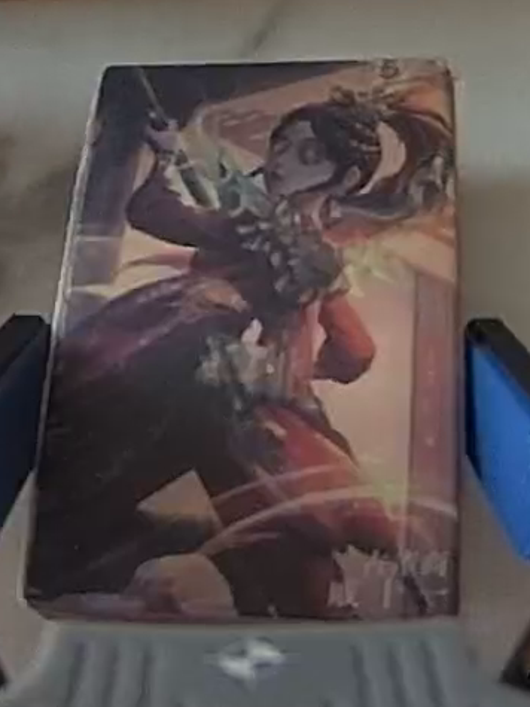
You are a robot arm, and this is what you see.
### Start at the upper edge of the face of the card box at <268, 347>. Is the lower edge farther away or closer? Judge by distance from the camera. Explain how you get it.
Normal (right, down, forward): [-0.09, -0.37, -0.92]
Result: Closer

